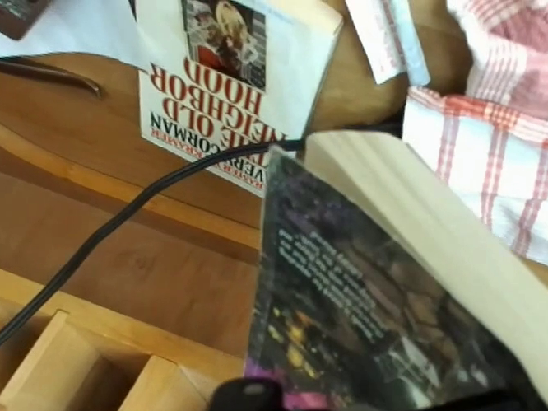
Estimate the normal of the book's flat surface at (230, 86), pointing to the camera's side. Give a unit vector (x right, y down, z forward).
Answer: x=-0.42, y=0.75, z=-0.51
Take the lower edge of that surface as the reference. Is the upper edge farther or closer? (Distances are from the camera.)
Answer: closer
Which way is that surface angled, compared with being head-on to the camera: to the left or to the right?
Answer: left
